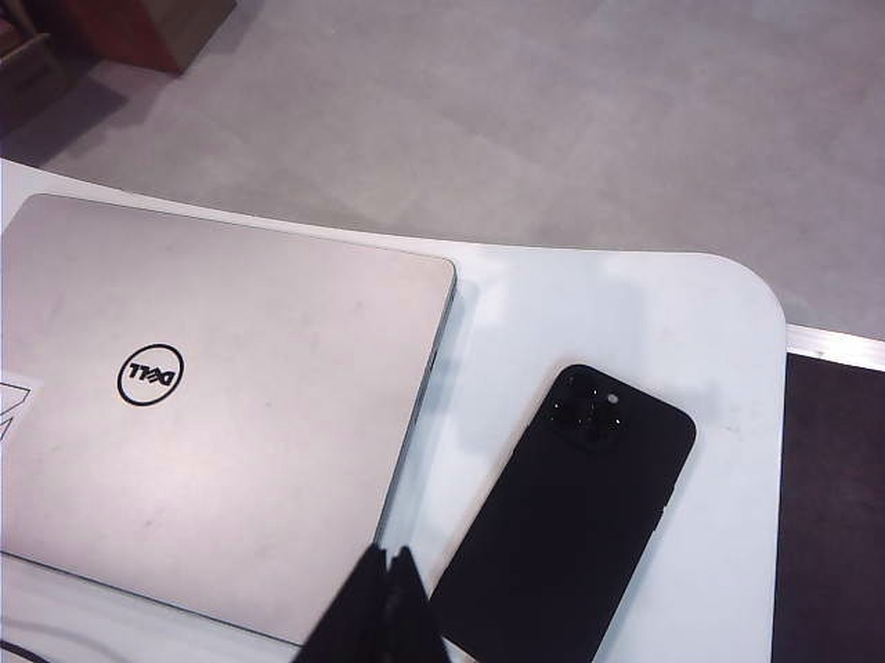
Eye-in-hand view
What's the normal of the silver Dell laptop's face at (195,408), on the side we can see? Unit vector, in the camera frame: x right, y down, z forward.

x=-0.12, y=-0.46, z=-0.88

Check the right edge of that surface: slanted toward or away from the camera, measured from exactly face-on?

toward the camera

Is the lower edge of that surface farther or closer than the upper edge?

closer

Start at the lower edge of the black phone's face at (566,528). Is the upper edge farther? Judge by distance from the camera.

yes

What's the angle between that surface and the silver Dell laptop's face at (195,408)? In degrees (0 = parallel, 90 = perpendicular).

1 deg

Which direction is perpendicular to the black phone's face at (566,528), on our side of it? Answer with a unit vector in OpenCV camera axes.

x=-0.14, y=-0.47, z=-0.87

